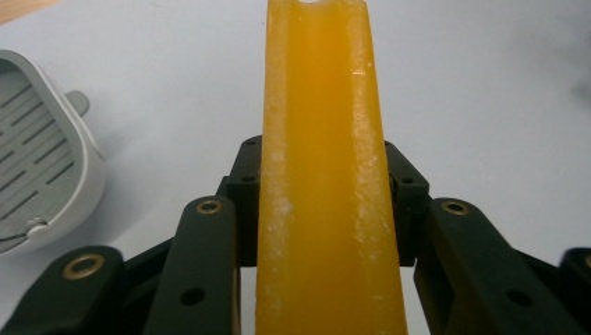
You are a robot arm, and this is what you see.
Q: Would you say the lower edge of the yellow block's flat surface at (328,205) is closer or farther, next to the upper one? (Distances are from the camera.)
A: closer
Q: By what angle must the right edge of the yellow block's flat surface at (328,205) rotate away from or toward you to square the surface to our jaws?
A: turn it away from me by 1°
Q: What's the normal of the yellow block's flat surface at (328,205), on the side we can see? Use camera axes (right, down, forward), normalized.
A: (-0.01, -0.32, -0.95)
